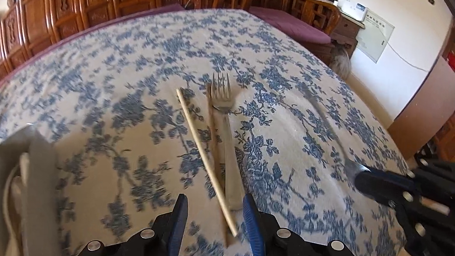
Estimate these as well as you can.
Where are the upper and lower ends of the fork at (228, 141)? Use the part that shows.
(218, 72) and (237, 210)

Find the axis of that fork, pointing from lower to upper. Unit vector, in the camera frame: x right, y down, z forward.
x=-0.11, y=-0.76, z=0.64

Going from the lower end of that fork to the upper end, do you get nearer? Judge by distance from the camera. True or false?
false

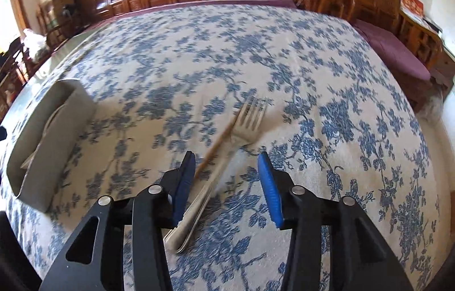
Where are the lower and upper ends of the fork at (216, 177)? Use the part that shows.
(168, 250) and (261, 99)

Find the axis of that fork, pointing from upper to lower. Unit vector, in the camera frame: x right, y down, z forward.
x=-0.47, y=0.77, z=-0.43

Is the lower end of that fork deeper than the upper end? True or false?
false

